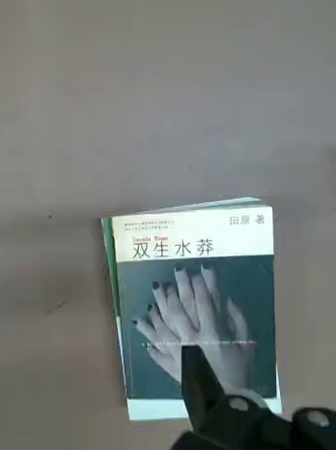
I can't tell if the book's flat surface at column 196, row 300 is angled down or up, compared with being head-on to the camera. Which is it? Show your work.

Normal (right, down, forward): x=0.04, y=0.15, z=-0.99
Result: Down

